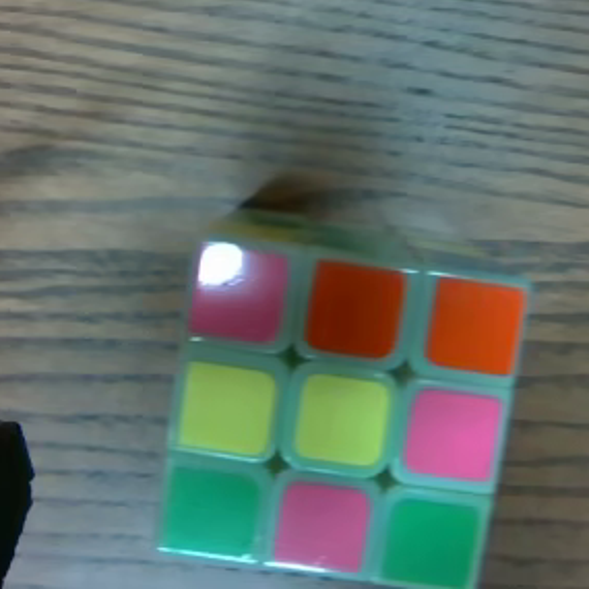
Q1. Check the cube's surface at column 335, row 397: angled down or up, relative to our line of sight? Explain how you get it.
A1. Normal (right, down, forward): [-0.04, 0.22, -0.97]
Result: Down

